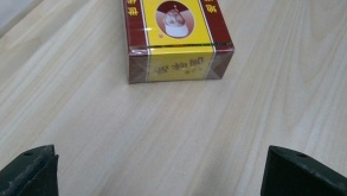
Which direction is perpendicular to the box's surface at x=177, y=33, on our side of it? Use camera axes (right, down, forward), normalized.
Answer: [0.14, -0.59, -0.79]
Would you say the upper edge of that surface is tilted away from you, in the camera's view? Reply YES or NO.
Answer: YES
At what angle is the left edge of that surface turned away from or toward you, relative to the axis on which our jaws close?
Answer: 1 deg toward me.
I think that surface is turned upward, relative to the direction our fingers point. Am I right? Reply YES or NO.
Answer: YES
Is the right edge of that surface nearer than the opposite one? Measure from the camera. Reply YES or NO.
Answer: NO
